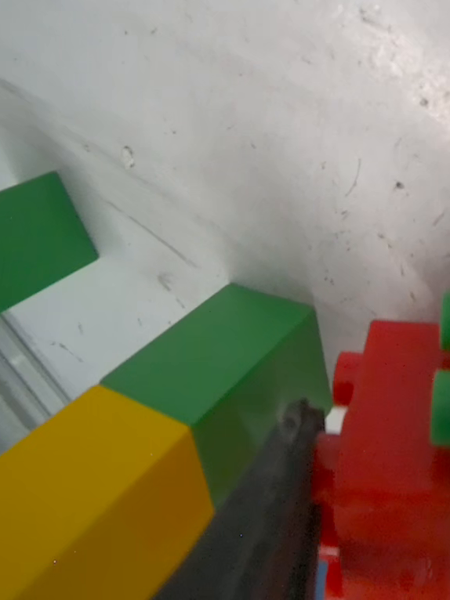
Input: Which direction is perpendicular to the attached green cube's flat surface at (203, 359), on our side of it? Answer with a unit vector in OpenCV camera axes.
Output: x=-0.23, y=-0.81, z=-0.54
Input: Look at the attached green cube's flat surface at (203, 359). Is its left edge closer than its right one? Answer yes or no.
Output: No
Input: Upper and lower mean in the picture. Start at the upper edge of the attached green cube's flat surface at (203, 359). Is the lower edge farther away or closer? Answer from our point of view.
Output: Closer
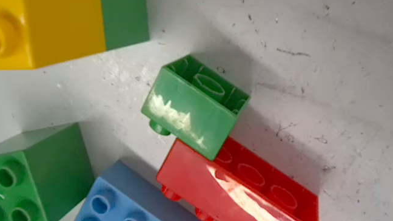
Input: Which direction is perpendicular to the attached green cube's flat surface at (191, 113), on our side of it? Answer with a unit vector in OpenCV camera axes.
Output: x=-0.25, y=0.18, z=-0.95
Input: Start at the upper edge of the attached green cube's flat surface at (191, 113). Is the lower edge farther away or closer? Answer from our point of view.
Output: Farther away
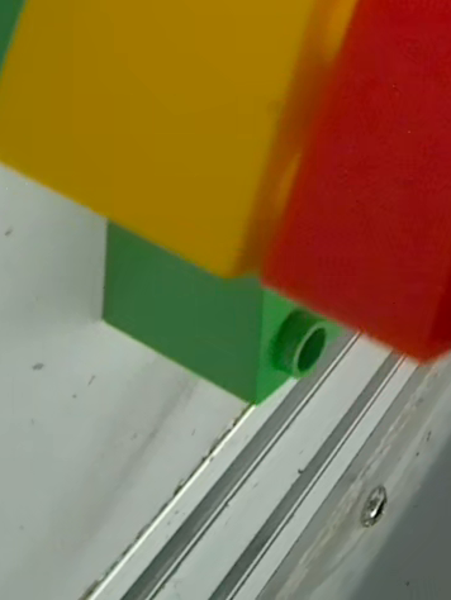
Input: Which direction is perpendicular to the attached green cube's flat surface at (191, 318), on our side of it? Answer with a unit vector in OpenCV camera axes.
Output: x=-0.68, y=0.31, z=-0.66
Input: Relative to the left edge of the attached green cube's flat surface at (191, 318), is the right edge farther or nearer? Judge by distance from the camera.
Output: Nearer
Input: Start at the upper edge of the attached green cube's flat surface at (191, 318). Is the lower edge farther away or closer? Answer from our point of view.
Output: Farther away
